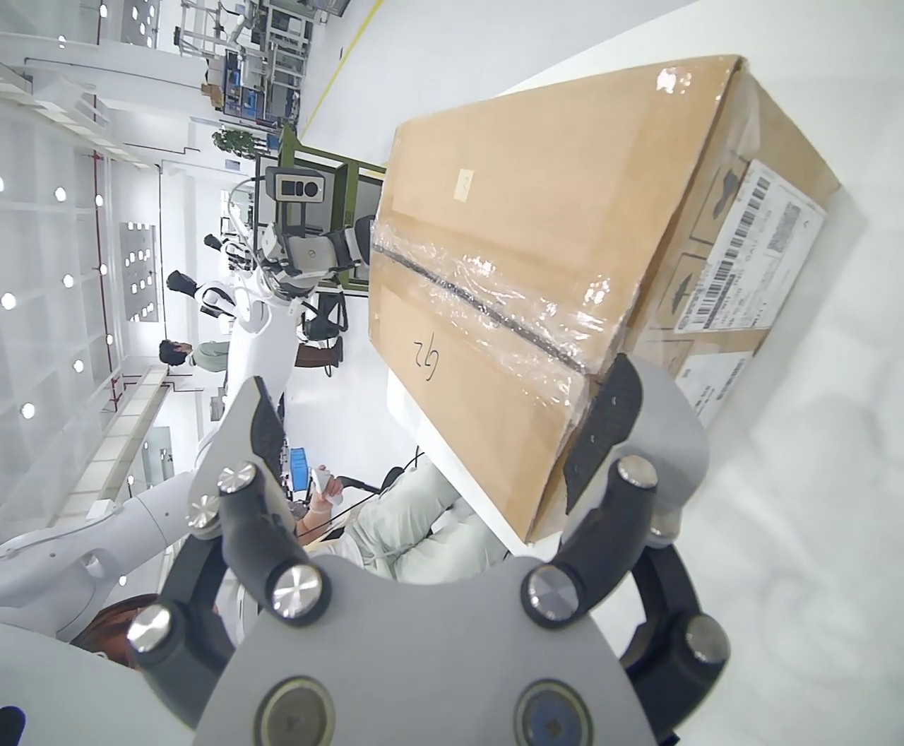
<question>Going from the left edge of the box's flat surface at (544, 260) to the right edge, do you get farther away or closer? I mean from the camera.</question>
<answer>closer</answer>
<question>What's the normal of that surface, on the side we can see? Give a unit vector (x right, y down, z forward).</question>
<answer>(-0.84, 0.07, -0.55)</answer>
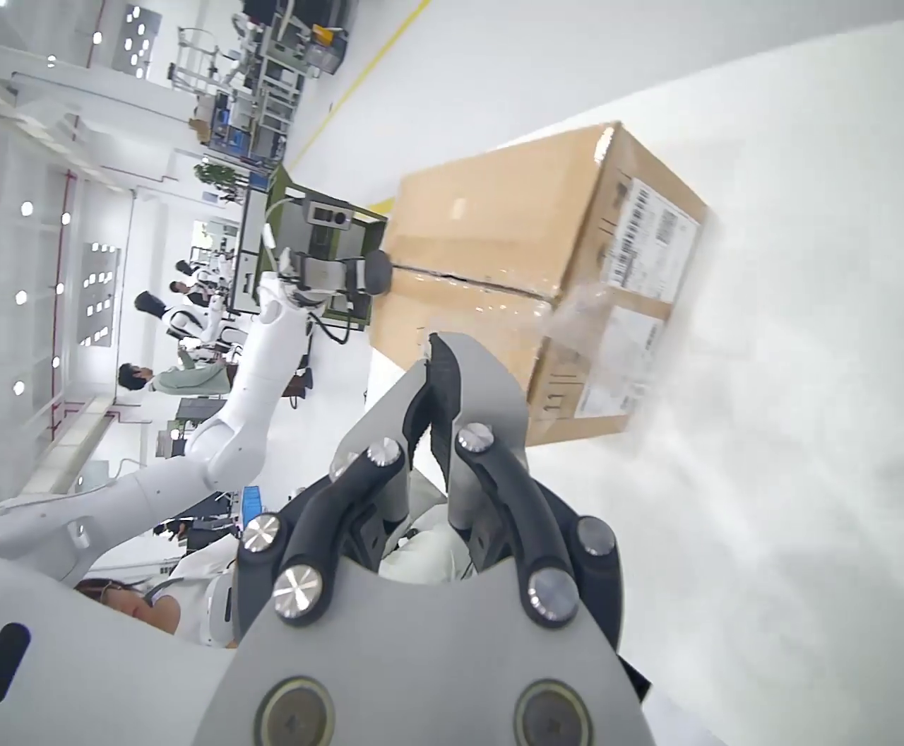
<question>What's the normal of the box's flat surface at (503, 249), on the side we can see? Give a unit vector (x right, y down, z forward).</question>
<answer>(-0.79, -0.04, -0.61)</answer>
